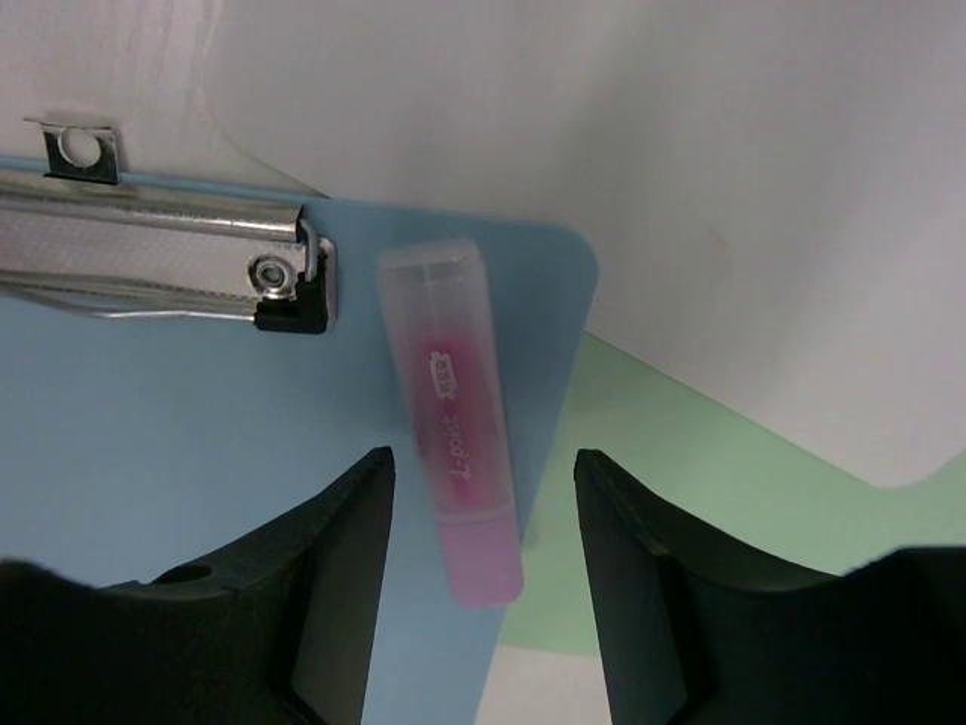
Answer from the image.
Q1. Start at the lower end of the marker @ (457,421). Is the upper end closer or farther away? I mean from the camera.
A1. Closer

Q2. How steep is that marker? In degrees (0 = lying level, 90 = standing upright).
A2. 9°

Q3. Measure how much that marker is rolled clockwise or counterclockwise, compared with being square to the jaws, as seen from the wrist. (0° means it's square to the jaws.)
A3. 7° counterclockwise

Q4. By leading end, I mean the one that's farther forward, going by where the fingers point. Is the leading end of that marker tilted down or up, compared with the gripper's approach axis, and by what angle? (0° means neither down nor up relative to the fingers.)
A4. 71° up

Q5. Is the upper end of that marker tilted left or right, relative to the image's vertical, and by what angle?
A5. 10° left

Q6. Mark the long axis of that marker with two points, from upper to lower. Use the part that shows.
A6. (427,243) and (489,608)

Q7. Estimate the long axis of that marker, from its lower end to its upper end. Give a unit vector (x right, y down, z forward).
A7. [-0.12, -0.87, -0.47]

